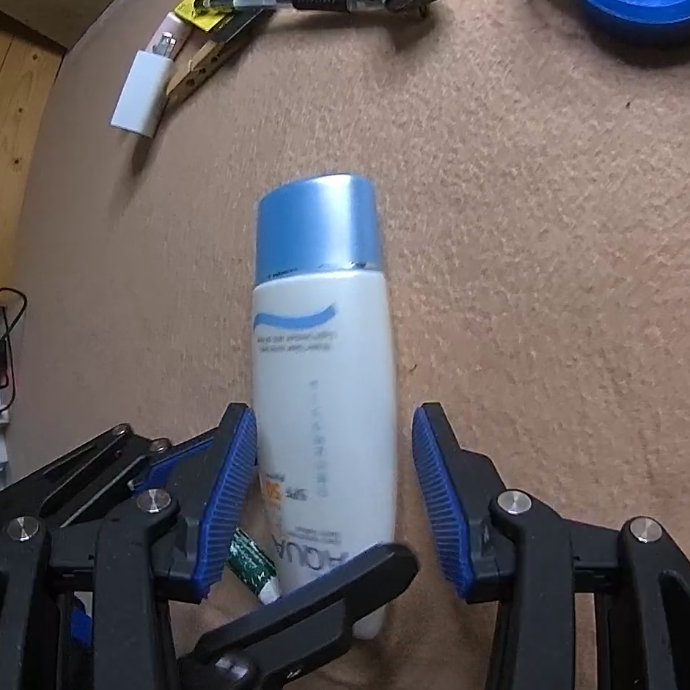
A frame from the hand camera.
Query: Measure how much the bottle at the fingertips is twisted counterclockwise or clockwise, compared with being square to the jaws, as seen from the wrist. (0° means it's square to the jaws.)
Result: Counterclockwise by 3°.
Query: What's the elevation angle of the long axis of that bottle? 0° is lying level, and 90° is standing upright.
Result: 3°.
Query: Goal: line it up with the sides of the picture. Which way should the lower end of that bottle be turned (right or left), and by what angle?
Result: Turn it left by 3°.
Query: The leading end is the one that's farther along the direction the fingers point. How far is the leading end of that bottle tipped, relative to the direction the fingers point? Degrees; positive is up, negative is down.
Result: 69
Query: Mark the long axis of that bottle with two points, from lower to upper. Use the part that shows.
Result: (335, 592) and (315, 174)
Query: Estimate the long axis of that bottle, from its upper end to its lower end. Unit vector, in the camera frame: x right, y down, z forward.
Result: (0.05, 1.00, 0.00)
